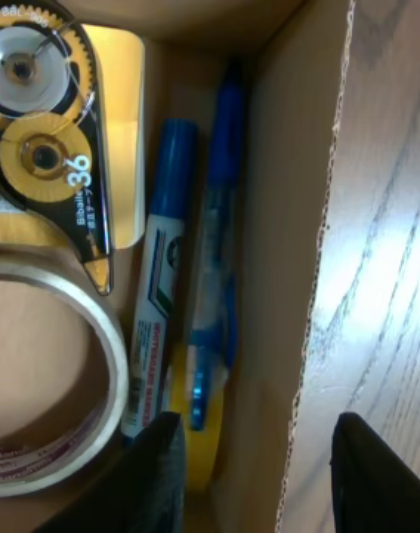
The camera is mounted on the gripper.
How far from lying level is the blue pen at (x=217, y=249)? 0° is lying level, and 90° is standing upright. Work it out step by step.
Ends: upper (x=231, y=63); lower (x=203, y=430)
Axis, lower to upper (right, down, forward): (0.07, -1.00, 0.00)
Up: (0.18, 0.17, -0.97)
Result: 9 degrees
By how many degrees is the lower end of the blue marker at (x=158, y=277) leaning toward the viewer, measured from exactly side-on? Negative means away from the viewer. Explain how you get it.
Ends: lower (x=136, y=439); upper (x=181, y=120)
Axis, upper to lower (right, down, forward): (-0.15, 0.99, 0.08)
Result: -8
